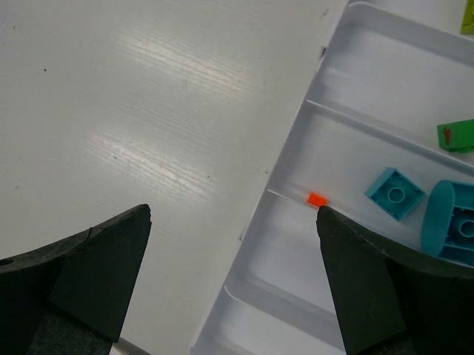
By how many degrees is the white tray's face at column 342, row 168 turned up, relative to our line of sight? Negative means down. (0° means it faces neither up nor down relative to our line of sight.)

-5

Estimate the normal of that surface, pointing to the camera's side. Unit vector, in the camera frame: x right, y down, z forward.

[-0.22, 0.11, -0.97]

